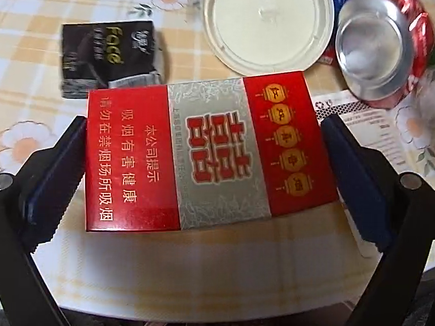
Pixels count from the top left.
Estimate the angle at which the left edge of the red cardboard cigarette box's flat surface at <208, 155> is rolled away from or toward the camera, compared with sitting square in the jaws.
0°
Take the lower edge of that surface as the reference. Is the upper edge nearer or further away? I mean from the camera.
Further away
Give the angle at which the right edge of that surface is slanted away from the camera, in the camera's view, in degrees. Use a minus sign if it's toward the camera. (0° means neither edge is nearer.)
2
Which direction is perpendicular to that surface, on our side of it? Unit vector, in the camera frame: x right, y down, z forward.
(0.05, -0.25, -0.97)
